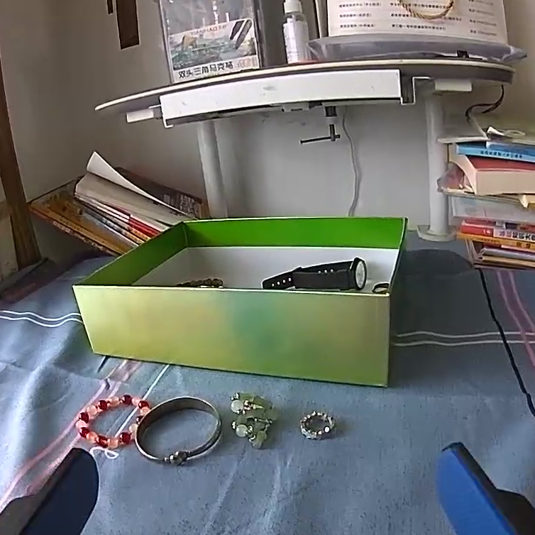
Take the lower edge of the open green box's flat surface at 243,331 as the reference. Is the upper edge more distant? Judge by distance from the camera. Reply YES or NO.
NO
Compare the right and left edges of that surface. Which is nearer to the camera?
right
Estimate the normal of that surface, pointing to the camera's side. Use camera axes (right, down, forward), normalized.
x=-0.34, y=0.37, z=-0.86
